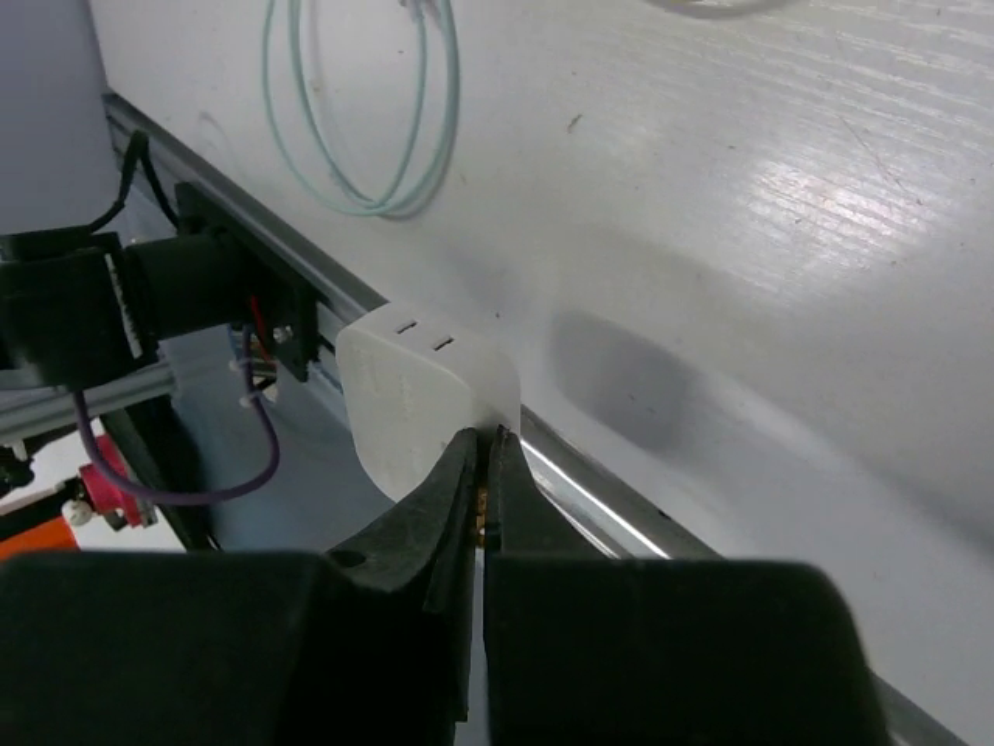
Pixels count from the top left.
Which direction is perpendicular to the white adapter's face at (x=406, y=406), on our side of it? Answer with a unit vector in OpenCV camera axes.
x=-0.62, y=0.41, z=-0.67
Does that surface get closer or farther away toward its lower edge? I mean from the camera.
farther away
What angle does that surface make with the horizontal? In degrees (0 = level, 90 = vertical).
10°
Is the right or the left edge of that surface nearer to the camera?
the right edge
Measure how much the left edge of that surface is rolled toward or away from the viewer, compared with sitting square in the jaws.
away from the viewer by 37°
